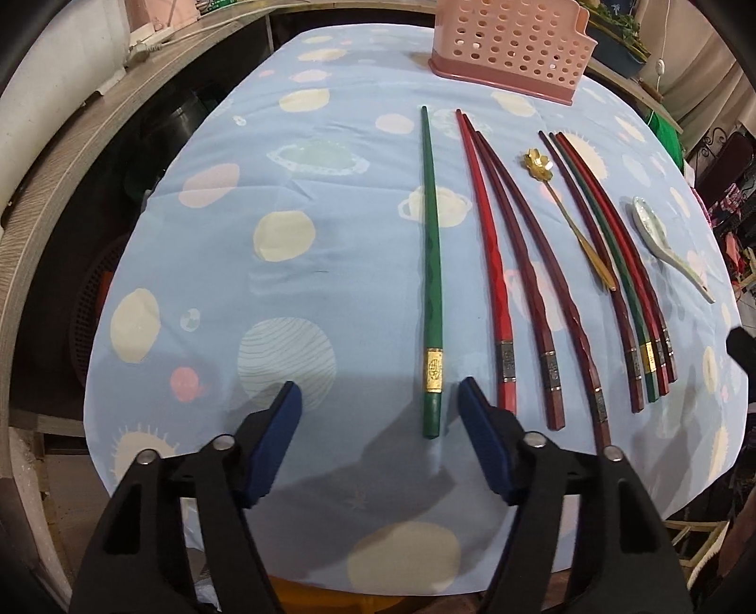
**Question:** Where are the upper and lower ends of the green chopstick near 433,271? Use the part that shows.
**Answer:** 423,106 and 430,438

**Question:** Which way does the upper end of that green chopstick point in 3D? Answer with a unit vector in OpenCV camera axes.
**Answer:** x=0.07, y=-0.93, z=0.37

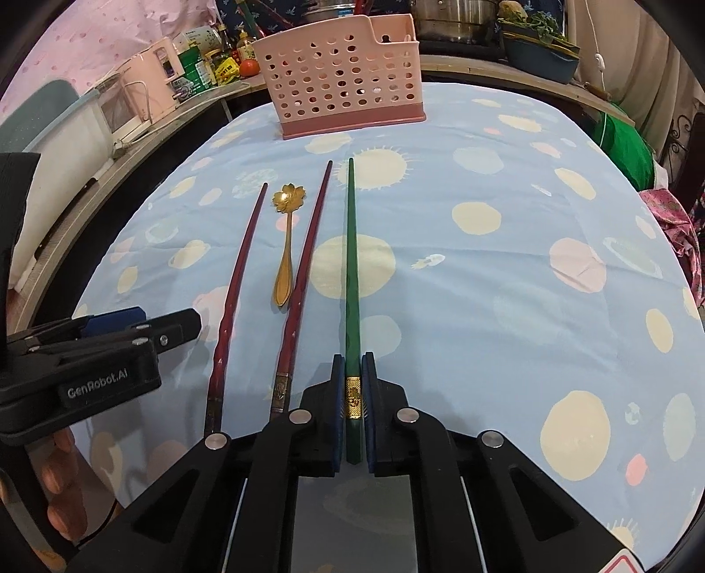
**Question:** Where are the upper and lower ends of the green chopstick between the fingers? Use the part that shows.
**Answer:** 351,158 and 355,463

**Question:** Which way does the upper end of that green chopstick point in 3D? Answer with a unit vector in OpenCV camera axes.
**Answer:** x=-0.01, y=-0.78, z=0.62

